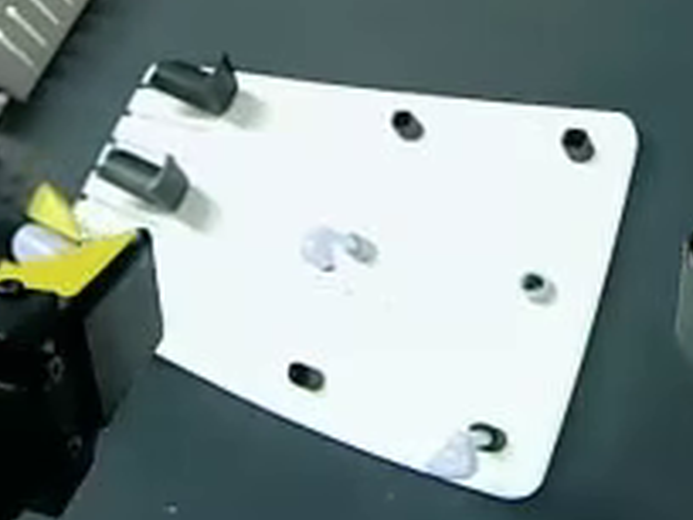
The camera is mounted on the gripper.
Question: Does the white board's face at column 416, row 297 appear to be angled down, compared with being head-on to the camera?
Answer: no

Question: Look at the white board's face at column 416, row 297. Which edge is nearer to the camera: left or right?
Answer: right

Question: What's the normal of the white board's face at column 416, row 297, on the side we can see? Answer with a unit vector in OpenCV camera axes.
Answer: [-0.47, -0.34, -0.82]

